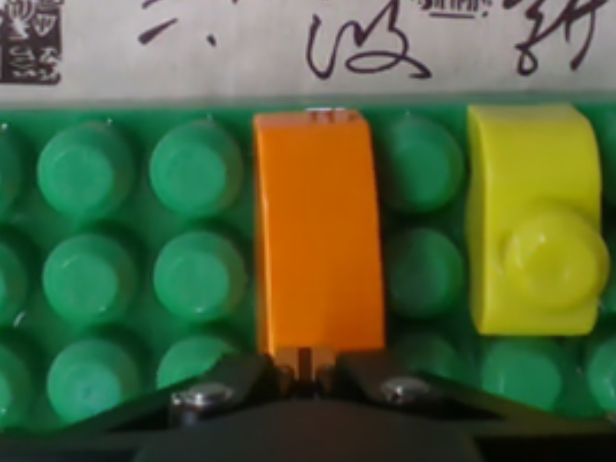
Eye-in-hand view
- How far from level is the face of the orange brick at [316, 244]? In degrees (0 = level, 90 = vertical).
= 11°
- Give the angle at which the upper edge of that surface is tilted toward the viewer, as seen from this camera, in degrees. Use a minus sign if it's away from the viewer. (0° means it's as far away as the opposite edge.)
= 3
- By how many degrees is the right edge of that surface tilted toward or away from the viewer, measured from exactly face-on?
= toward the viewer by 1°
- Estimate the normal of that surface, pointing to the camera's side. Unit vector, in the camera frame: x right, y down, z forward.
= [-0.02, 0.04, -1.00]
